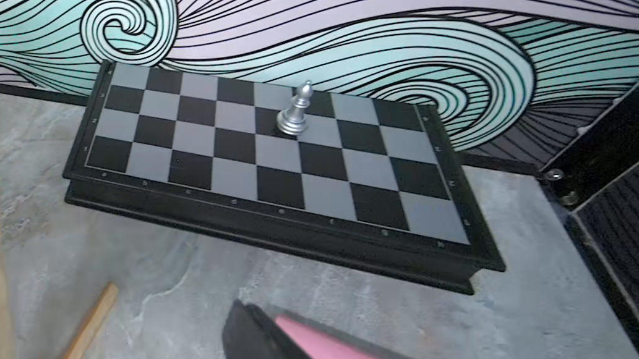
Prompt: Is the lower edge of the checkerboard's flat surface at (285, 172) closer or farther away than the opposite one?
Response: closer

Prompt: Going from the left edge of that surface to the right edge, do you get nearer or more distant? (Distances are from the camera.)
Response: more distant

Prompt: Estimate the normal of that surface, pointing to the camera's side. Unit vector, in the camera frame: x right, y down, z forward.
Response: [0.33, -0.62, -0.71]

